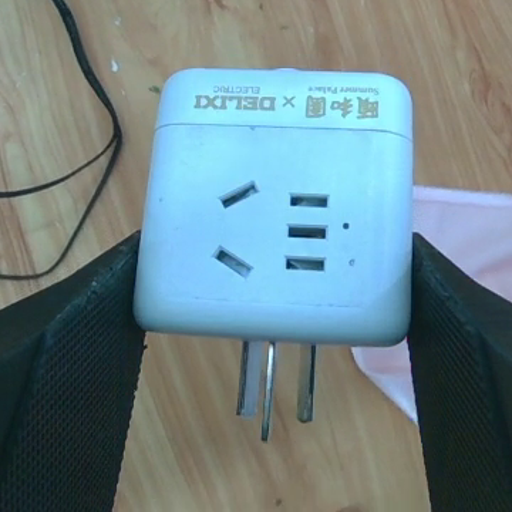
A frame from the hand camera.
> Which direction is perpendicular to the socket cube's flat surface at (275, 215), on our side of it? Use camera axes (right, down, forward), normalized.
x=-0.13, y=-0.08, z=-0.99
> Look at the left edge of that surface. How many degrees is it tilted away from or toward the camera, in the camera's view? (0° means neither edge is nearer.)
Away by 6 degrees.
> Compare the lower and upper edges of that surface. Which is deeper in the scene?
Upper.
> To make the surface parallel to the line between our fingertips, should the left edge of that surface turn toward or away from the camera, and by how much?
Turn it toward the camera by 3 degrees.
